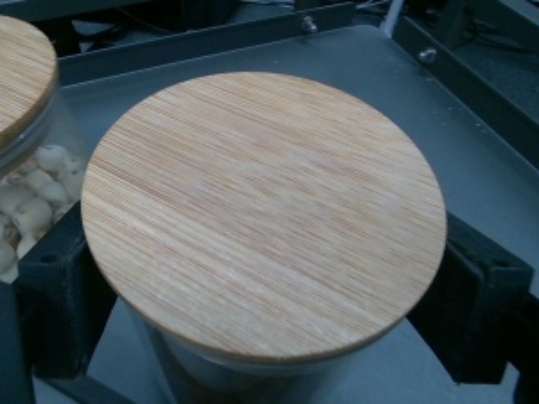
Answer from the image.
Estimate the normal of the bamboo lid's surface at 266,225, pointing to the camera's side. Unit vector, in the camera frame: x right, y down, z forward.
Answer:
(0.12, -0.57, -0.81)
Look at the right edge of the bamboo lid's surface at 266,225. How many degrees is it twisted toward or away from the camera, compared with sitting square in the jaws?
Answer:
0°
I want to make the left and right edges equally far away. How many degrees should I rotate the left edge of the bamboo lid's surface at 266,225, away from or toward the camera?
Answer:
Turn it away from the camera by 8°
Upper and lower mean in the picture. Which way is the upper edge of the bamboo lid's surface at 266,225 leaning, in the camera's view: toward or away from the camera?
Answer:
Away from the camera
